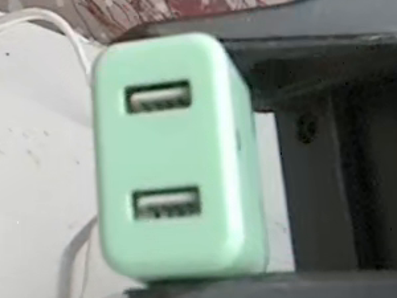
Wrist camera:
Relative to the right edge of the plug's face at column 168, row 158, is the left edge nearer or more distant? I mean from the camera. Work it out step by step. Normal (right, down, forward): [-0.14, -0.11, -0.98]
Result: More distant
